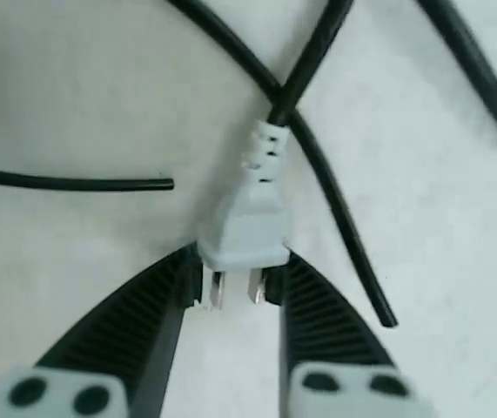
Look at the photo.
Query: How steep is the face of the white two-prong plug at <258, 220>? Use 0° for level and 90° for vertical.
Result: 12°
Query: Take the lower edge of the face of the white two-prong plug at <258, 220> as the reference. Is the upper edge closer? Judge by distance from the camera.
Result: Yes
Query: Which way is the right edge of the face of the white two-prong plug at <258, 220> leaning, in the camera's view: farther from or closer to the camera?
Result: Farther from the camera
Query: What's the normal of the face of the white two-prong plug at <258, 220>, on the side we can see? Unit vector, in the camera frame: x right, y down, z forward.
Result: x=0.26, y=0.38, z=-0.89
